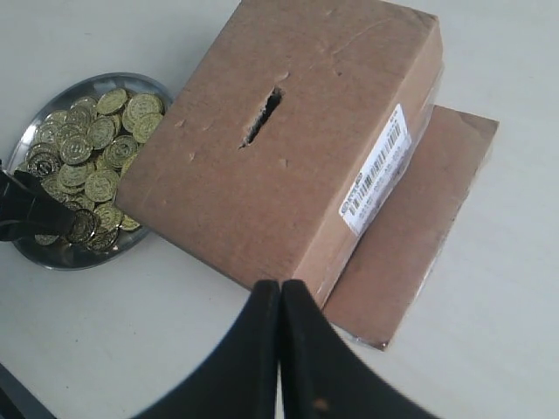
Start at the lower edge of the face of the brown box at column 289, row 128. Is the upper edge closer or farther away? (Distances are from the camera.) Farther away.
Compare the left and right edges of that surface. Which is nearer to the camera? The right edge.
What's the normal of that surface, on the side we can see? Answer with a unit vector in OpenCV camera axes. x=-0.25, y=-0.31, z=-0.92
